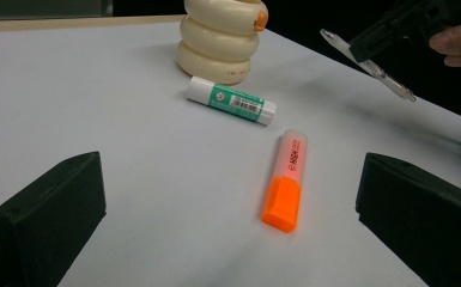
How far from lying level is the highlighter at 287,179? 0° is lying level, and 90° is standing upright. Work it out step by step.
Ends: upper 297,130; lower 277,230
Axis, lower to upper (right, down, forward): x=0.30, y=-0.55, z=0.78
Up: x=0.28, y=-0.74, z=-0.61
Result: 1°.
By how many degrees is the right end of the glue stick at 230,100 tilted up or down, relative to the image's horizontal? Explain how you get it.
Ends: right 274,114; left 188,86
Result: Down by 18°.
